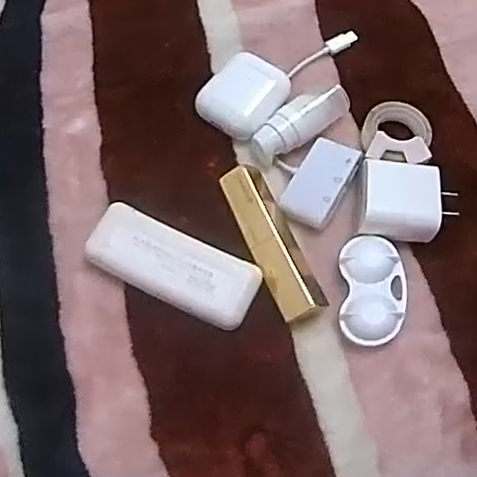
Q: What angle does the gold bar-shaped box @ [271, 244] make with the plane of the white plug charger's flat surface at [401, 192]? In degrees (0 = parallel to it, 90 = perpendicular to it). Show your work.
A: Ends: upper [235, 167]; lower [309, 319]
Axis, lower to upper (right, down, forward): (-0.36, -0.85, 0.38)
Other normal: (0.10, -0.40, -0.91)
Result: 2°.
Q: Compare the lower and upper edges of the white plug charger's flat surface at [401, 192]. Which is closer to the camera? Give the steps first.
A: Normal (right, down, forward): (0.10, -0.40, -0.91)
Result: The lower edge.
